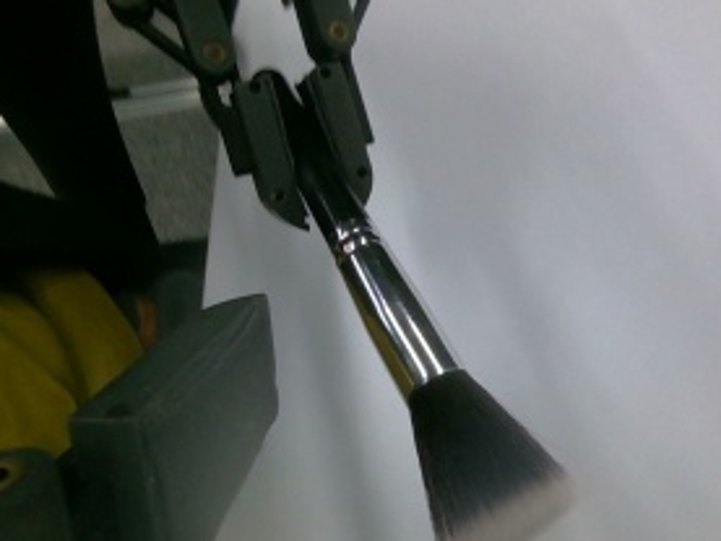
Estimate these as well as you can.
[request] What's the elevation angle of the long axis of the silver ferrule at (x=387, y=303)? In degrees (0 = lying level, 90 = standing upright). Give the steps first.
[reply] Ends: upper (x=343, y=221); lower (x=430, y=384)
Axis, lower to upper (right, down, forward): [-0.35, -0.70, 0.62]
Up: [-0.17, -0.55, -0.82]
Result: 4°
